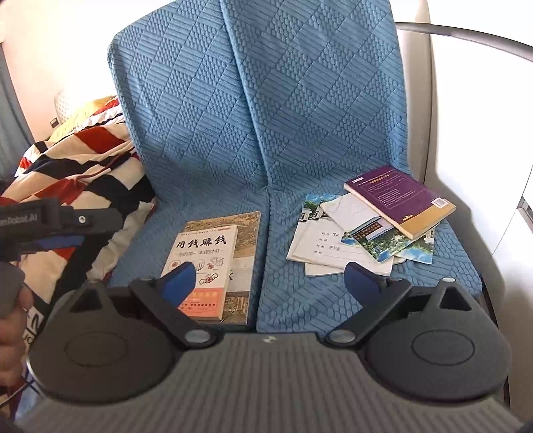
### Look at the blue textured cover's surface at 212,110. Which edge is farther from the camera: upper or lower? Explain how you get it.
Normal (right, down, forward): x=-0.16, y=0.60, z=-0.78
Result: lower

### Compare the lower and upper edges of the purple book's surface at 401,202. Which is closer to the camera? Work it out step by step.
Normal (right, down, forward): x=-0.20, y=-0.75, z=-0.63
Result: lower

